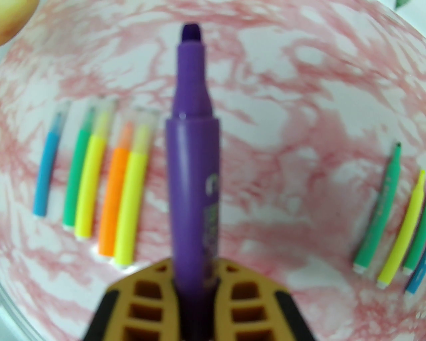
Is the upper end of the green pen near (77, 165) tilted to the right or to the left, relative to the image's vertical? right
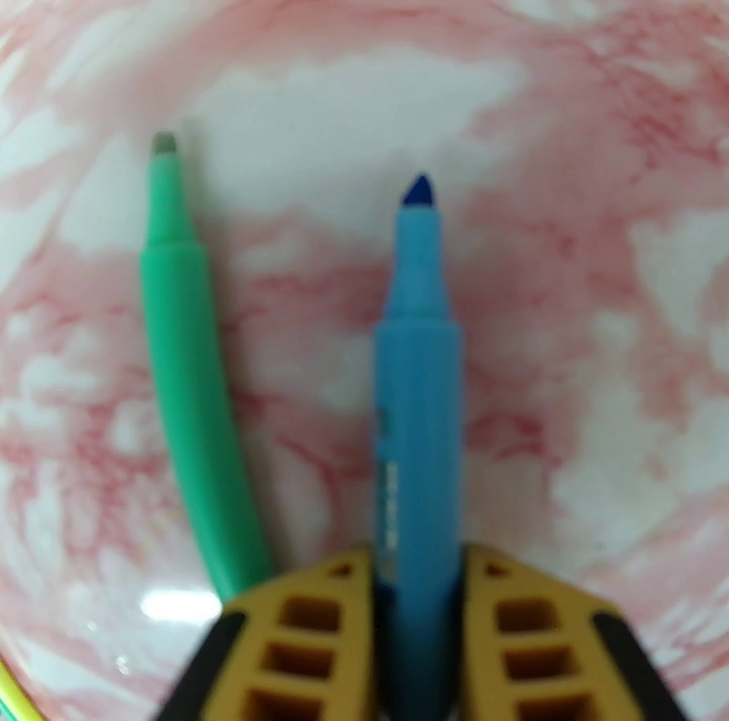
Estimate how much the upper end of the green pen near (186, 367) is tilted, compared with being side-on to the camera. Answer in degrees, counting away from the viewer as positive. -1
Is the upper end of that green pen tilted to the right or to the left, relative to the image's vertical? left
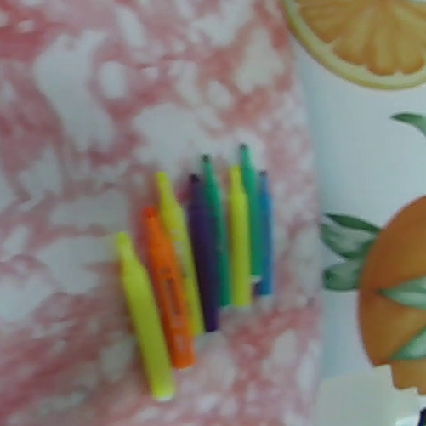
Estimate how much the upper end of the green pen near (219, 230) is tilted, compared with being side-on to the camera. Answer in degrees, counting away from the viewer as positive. -6
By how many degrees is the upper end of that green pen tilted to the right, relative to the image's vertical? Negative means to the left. -8
